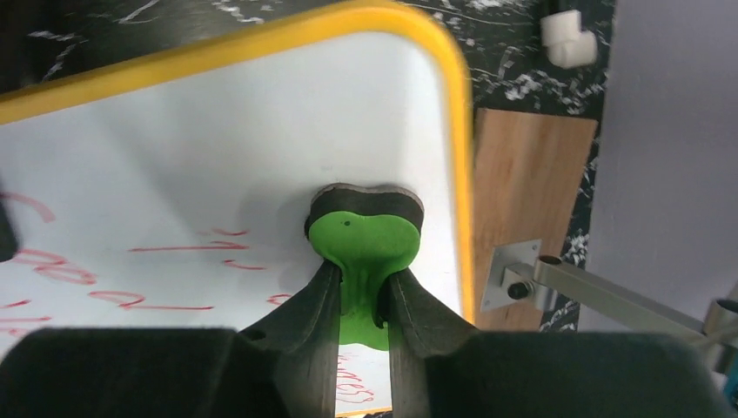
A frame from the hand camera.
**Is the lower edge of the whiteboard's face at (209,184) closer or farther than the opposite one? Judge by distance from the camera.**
farther

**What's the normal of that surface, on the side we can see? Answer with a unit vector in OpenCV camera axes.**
[0.06, 0.75, -0.66]

